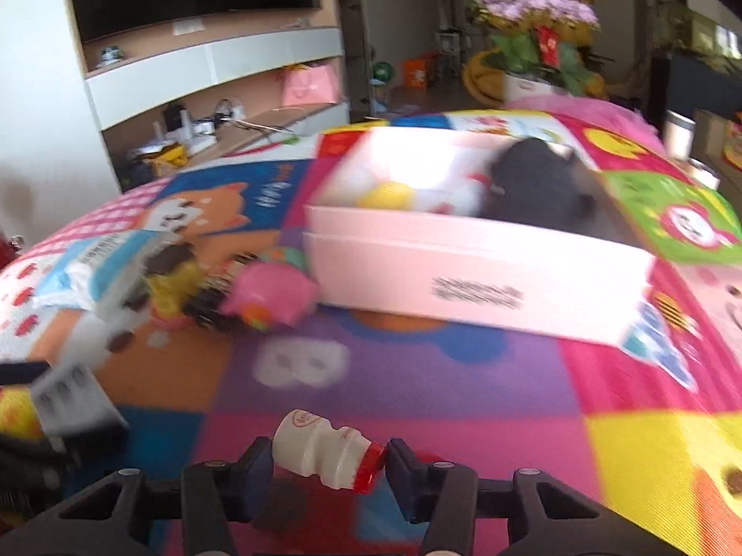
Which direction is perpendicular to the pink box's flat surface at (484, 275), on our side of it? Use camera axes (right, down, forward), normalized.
x=-0.20, y=0.55, z=-0.81

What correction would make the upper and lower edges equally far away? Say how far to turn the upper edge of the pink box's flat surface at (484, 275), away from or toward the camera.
turn it 32° away from the camera

